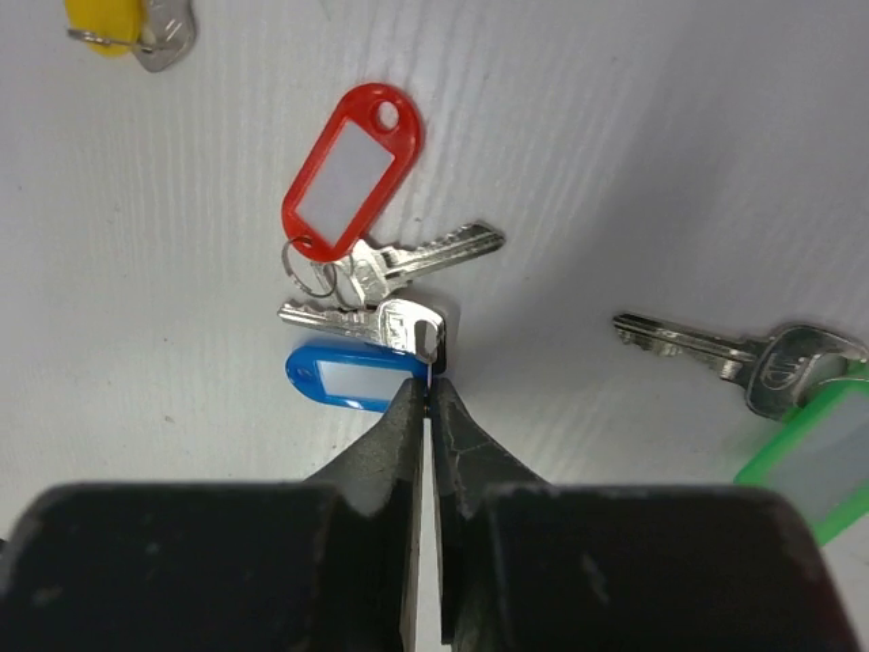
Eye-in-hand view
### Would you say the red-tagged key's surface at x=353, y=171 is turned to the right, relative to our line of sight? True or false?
False

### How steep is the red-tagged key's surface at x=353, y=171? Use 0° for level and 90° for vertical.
3°

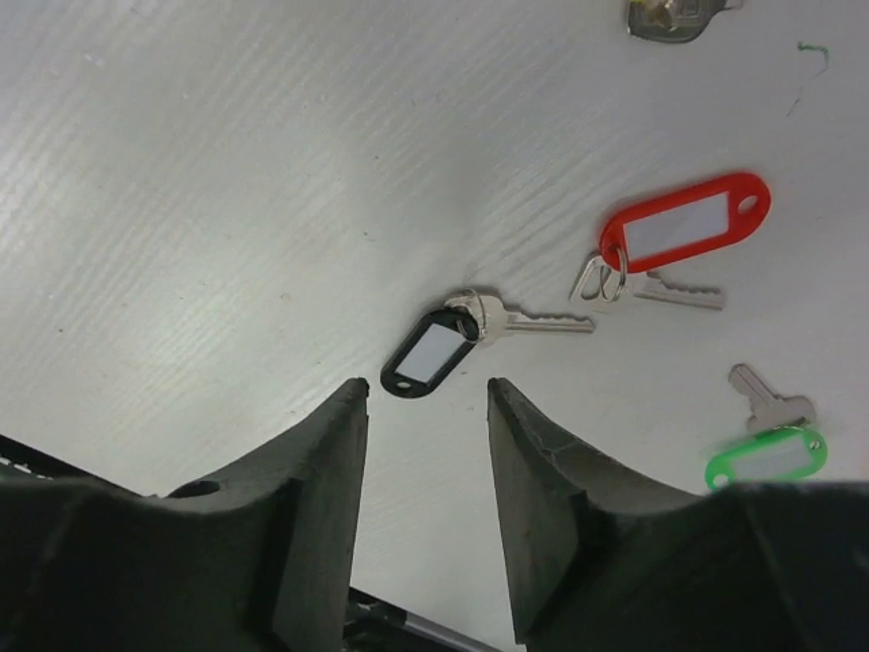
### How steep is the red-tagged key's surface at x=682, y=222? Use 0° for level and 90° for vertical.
3°

